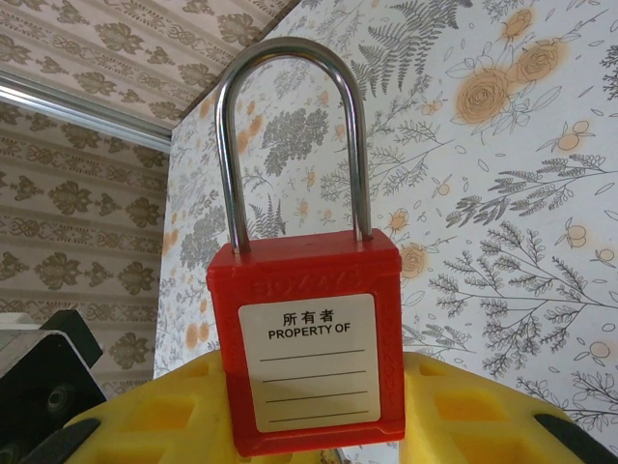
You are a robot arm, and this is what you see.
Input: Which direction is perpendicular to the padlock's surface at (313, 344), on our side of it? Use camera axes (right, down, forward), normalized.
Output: x=0.01, y=0.27, z=-0.96
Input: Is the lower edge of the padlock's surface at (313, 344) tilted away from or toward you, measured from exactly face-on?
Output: away
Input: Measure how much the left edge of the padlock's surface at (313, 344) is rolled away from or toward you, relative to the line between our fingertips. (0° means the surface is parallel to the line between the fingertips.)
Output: 1° toward
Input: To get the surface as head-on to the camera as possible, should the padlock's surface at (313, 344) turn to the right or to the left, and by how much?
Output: turn it 2° left
